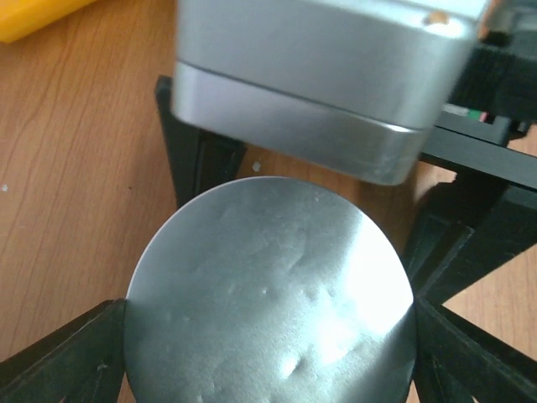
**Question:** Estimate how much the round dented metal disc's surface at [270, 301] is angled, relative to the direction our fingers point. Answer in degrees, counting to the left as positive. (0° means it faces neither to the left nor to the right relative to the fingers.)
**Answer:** 4

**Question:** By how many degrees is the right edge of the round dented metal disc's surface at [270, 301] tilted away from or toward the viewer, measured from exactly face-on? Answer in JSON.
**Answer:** {"direction": "toward", "degrees": 3}

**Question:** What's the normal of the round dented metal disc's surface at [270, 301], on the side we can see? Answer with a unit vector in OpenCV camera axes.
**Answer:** [-0.05, -0.30, -0.95]

